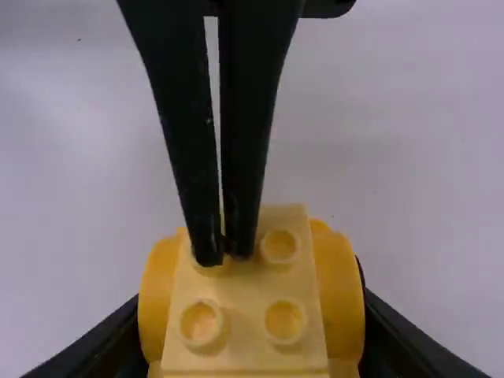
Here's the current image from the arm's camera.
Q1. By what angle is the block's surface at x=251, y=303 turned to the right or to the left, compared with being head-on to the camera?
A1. to the left by 5 degrees

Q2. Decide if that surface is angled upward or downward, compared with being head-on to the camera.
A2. upward

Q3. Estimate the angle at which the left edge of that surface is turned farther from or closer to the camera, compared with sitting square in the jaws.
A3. farther from the camera by 4 degrees

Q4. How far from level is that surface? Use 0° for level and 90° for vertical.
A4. 8 degrees

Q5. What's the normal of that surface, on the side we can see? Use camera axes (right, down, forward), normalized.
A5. [-0.09, -0.52, -0.85]

